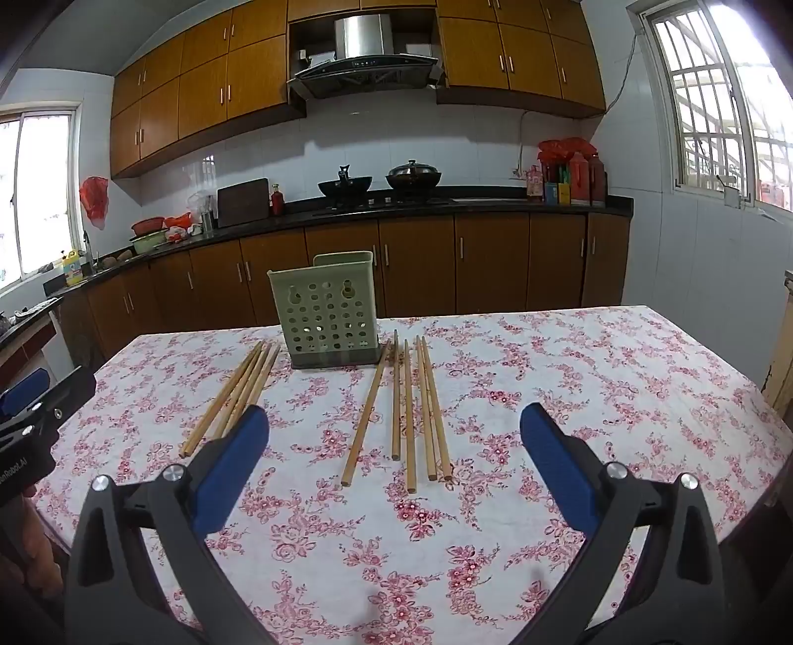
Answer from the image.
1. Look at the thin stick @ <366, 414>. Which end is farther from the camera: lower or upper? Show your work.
Ends: upper <388, 342>; lower <344, 486>
Axis, lower to upper (right, down, forward): [0.13, -0.43, 0.89]
Result: Upper.
